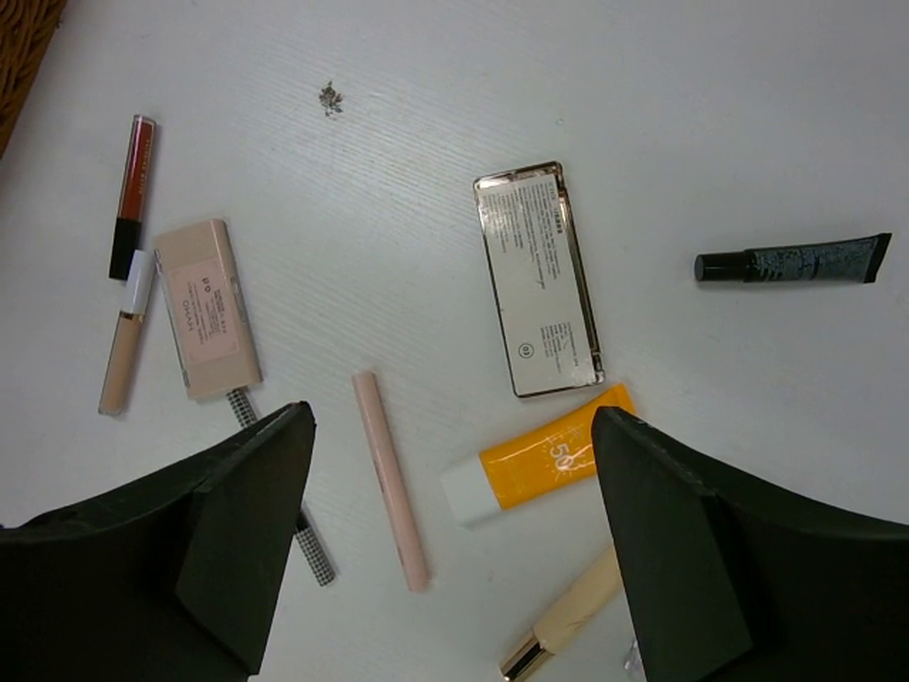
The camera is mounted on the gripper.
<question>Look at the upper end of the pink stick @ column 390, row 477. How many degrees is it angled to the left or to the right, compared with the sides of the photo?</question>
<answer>15° to the left</answer>
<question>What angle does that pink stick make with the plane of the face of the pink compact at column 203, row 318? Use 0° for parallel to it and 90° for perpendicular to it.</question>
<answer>0°</answer>
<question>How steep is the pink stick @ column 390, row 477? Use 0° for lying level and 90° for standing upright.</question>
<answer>0°</answer>
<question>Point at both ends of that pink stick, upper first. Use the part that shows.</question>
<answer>column 361, row 371 and column 421, row 592</answer>
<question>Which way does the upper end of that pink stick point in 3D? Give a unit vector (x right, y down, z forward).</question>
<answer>(-0.27, -0.96, 0.04)</answer>
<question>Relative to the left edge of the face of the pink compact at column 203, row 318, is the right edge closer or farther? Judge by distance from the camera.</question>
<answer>closer</answer>
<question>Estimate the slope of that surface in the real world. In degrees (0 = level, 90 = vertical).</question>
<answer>0°</answer>
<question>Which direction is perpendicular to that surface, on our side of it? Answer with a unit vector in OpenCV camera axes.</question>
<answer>(-0.10, -0.02, -0.99)</answer>
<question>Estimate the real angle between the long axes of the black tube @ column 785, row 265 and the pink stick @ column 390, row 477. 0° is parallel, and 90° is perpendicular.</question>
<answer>78°</answer>
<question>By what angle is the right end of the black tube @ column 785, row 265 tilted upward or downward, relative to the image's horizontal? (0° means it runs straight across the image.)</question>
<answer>4° upward</answer>
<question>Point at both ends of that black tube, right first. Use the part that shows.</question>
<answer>column 891, row 259 and column 695, row 271</answer>
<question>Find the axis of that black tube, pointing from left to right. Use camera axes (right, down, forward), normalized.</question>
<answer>(1.00, -0.06, -0.07)</answer>
